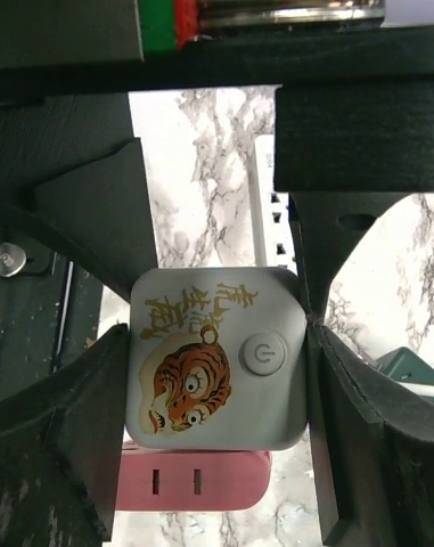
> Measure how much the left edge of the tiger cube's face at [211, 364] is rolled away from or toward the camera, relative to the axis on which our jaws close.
3 degrees away.
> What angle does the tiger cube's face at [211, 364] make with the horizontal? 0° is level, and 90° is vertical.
12 degrees.
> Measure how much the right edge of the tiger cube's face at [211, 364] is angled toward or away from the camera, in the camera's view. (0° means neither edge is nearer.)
8 degrees toward.
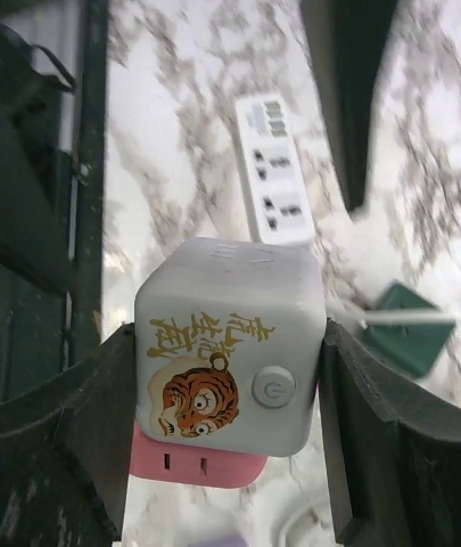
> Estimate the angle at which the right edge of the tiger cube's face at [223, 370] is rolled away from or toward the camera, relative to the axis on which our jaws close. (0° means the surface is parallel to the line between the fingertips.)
3 degrees toward.
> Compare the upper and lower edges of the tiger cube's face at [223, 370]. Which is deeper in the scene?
Lower.
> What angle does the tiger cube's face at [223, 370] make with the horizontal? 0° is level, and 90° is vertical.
38 degrees.
